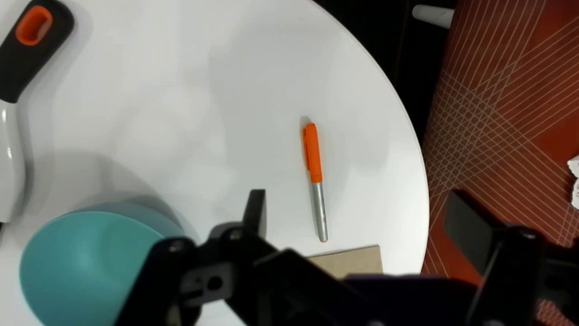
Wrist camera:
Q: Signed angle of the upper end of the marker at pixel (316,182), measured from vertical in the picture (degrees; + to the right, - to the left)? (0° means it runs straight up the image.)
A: -7
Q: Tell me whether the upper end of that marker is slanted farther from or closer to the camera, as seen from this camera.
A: Closer.
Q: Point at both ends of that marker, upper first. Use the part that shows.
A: (308,123) and (324,242)
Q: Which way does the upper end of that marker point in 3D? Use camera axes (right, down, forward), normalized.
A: [-0.15, -0.90, -0.40]
